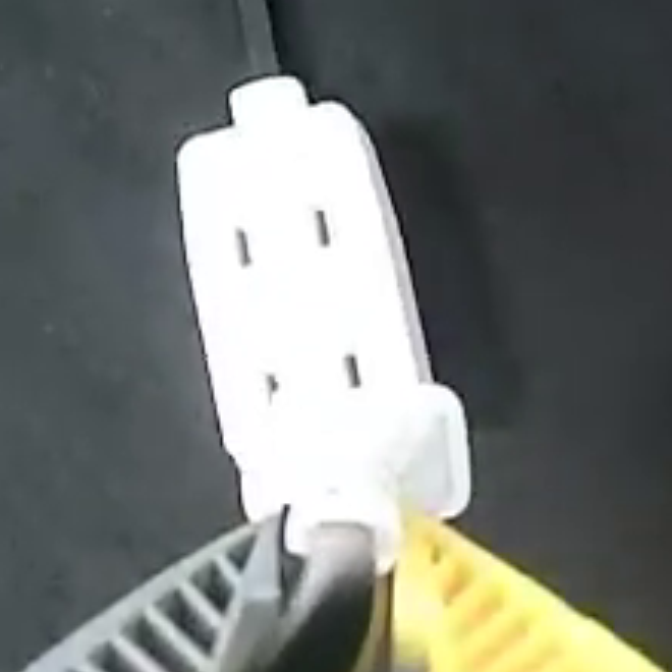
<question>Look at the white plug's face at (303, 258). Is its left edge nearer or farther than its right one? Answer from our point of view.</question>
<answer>Farther.</answer>
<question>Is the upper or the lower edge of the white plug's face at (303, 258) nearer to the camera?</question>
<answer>Lower.</answer>
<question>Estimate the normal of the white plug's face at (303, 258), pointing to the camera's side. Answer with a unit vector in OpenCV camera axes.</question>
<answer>(-0.25, -0.29, -0.93)</answer>
